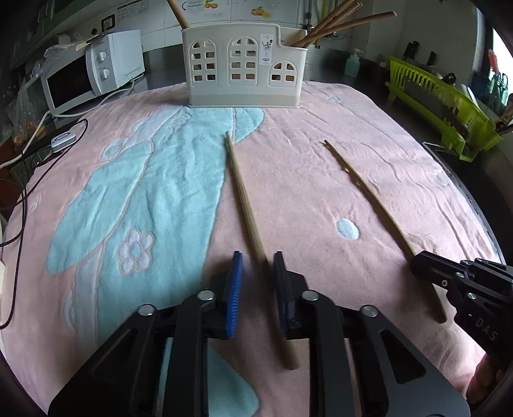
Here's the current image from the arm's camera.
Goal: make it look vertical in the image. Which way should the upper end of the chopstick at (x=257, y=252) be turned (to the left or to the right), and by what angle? turn it right by 15°
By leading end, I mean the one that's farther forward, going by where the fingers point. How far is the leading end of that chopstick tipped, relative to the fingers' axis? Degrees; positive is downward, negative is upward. -38
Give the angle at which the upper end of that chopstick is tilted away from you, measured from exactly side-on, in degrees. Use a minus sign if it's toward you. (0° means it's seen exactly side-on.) 36
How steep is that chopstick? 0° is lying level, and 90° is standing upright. 2°
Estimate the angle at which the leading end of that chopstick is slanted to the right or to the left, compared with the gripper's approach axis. left by 17°
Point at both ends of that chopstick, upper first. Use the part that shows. (x=227, y=131) and (x=291, y=370)
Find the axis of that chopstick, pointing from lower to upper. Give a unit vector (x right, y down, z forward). x=-0.23, y=-0.78, z=0.58
